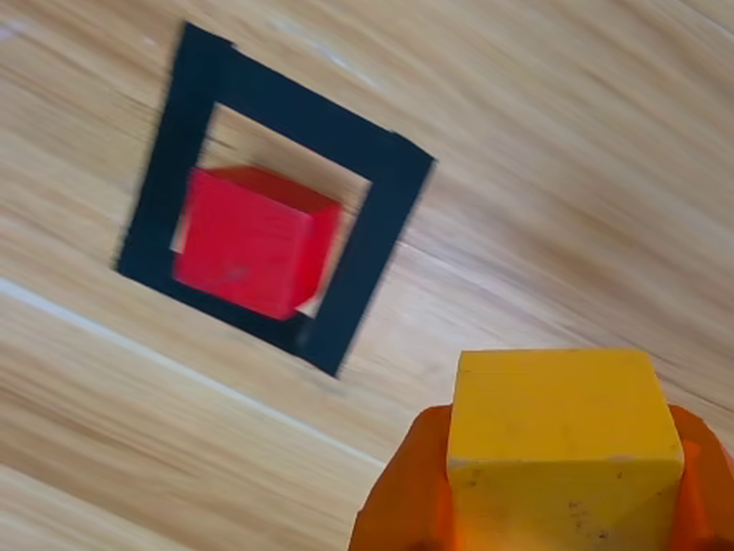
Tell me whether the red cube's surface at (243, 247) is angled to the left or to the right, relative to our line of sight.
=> left
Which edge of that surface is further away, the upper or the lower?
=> lower
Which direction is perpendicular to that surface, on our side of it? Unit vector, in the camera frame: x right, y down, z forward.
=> x=-0.28, y=0.19, z=-0.94
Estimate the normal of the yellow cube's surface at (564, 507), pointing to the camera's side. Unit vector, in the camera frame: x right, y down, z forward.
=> x=-0.20, y=0.43, z=-0.88
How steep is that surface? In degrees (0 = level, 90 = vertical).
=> 14°
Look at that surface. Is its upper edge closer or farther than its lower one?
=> closer
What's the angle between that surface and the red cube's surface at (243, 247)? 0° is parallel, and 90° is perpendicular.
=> 15°
